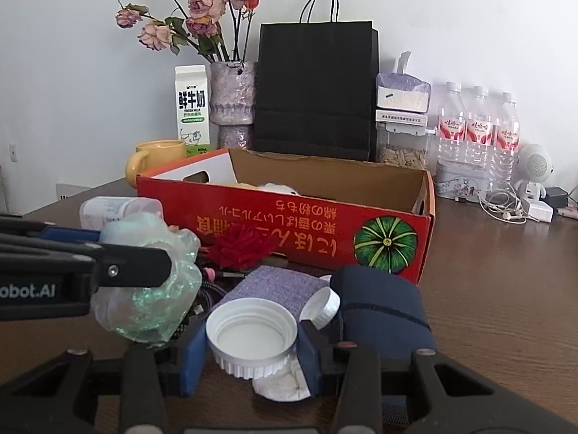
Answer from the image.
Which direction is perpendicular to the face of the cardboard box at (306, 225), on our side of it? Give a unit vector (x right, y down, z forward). x=-0.34, y=0.34, z=-0.88
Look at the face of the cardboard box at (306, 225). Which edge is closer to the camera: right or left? right
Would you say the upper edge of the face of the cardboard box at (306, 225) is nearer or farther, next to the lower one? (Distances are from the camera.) nearer
